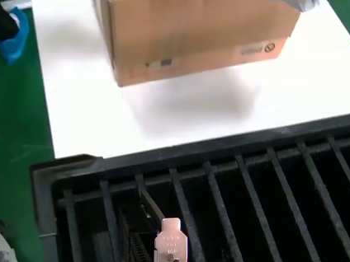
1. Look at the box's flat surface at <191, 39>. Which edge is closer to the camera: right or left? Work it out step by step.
Normal (right, down, forward): (0.29, 0.82, -0.50)
Result: the left edge
